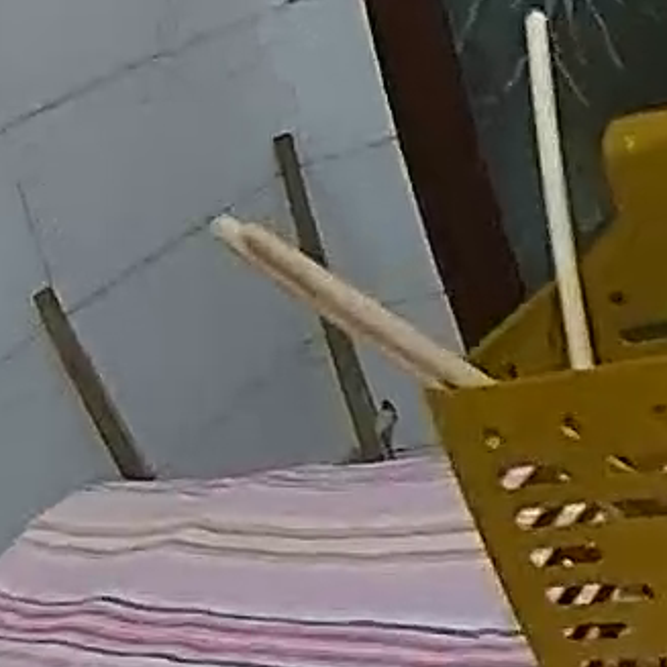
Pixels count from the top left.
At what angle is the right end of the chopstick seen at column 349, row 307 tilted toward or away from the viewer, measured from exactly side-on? away by 13°
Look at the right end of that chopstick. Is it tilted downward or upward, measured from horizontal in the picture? down
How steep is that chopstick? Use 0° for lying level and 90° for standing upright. 55°
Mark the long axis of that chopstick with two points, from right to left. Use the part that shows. column 486, row 395 and column 215, row 216
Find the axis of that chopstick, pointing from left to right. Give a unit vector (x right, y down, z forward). x=0.85, y=0.49, z=0.22
